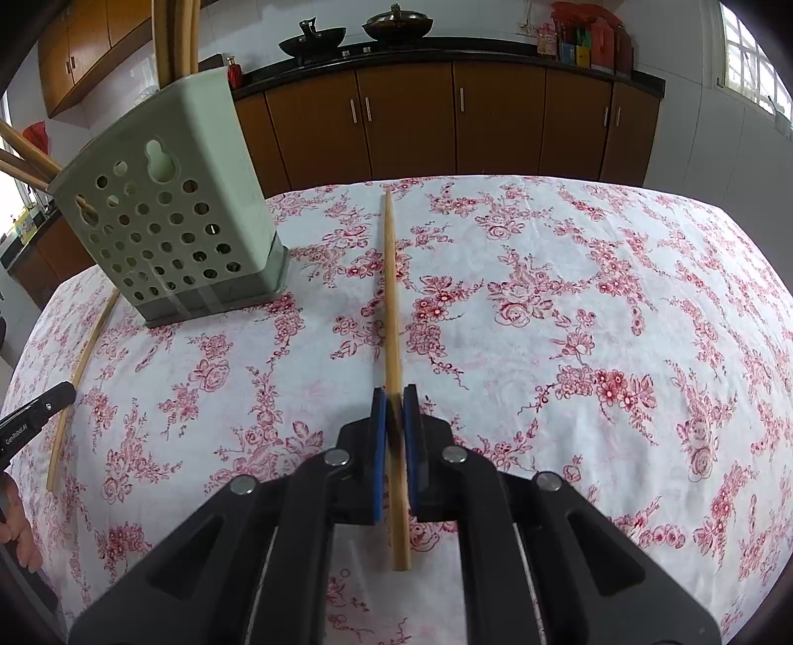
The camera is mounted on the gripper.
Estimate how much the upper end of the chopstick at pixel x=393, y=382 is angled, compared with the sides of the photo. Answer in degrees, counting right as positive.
-2
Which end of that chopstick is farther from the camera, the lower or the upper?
Upper
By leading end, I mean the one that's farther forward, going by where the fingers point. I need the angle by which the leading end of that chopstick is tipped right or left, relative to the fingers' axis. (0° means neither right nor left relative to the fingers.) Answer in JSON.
{"direction": "left", "degrees": 2}
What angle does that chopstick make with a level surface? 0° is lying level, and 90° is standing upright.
1°
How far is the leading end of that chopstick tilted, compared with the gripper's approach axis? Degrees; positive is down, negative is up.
-36
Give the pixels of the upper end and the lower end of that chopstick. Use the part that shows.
x=387, y=190 and x=401, y=570
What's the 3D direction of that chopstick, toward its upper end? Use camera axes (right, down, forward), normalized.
(-0.04, -0.77, 0.63)
